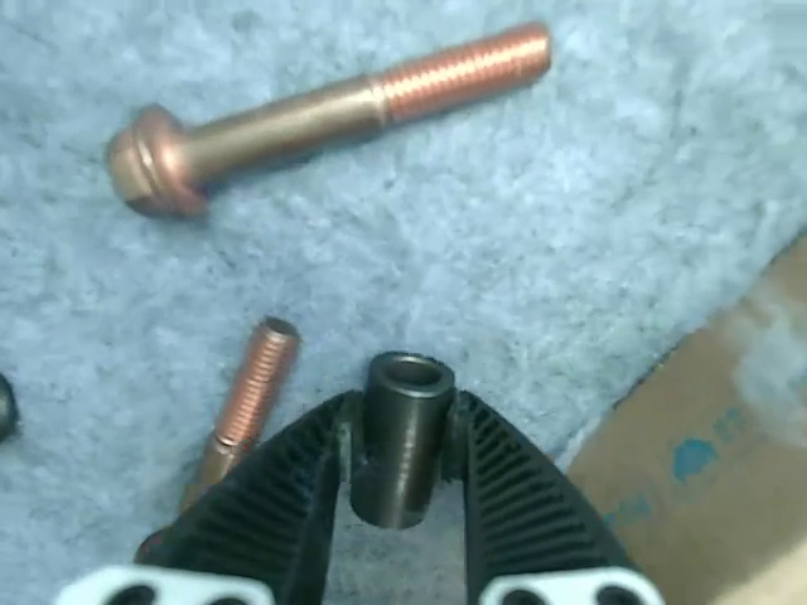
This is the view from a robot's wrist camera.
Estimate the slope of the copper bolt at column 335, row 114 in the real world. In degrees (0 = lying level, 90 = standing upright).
5 degrees
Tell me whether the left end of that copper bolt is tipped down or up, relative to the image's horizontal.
down
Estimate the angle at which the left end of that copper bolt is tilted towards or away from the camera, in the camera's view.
away from the camera by 6 degrees
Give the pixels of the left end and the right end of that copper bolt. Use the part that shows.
column 113, row 182 and column 550, row 47
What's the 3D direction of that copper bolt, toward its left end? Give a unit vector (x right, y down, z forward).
x=-0.96, y=0.28, z=0.07
